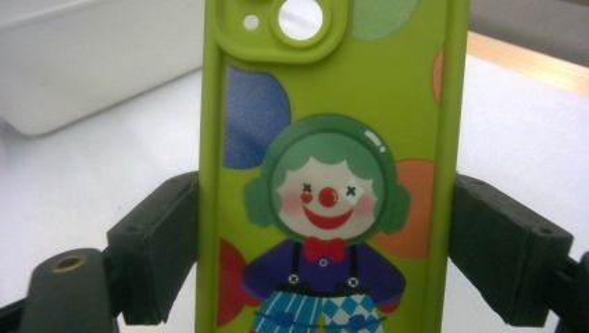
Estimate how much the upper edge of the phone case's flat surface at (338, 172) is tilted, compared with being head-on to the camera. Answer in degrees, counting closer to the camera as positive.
8
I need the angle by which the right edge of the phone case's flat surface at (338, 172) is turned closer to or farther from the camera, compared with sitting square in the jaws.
closer to the camera by 1°
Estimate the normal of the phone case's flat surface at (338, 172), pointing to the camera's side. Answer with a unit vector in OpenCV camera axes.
x=-0.01, y=0.12, z=-0.99
